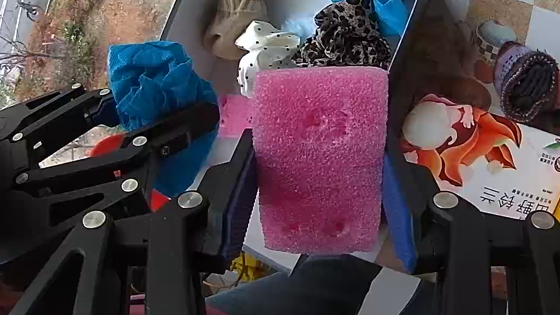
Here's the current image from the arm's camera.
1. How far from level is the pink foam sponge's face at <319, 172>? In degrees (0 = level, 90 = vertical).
20 deg
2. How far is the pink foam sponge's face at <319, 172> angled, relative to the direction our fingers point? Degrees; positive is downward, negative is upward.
-11
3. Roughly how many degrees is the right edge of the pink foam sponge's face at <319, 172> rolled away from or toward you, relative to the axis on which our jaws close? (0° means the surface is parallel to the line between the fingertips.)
toward me by 2 deg
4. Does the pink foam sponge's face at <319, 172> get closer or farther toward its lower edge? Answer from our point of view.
farther
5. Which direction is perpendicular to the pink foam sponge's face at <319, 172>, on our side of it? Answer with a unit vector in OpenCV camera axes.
(-0.14, 0.37, -0.92)
